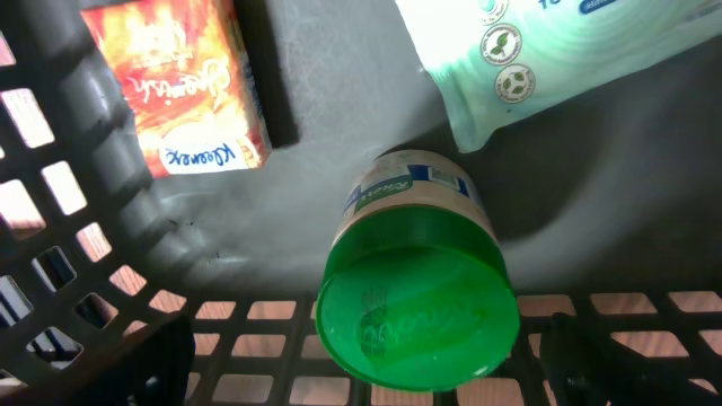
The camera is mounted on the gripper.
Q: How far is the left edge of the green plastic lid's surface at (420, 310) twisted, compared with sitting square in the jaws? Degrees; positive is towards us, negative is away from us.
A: -6
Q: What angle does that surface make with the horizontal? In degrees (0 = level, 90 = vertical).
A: 2°
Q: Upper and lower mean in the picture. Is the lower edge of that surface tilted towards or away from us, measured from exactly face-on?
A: away
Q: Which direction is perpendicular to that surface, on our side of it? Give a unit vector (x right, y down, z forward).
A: [-0.11, 0.42, -0.90]
